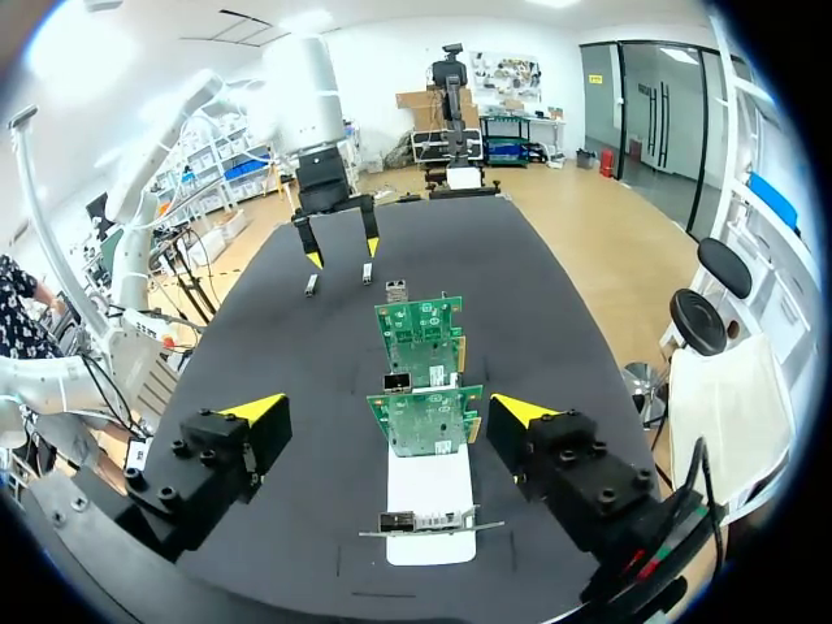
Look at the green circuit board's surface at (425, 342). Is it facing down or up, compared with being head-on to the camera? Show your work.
Normal (right, down, forward): (0.08, 0.69, -0.72)
Result: down
